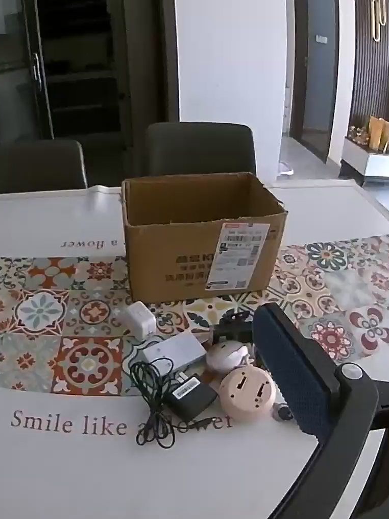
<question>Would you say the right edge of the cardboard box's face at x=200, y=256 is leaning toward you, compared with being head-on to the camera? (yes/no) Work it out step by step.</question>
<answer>Normal (right, down, forward): (0.19, 0.64, -0.75)
Result: No</answer>
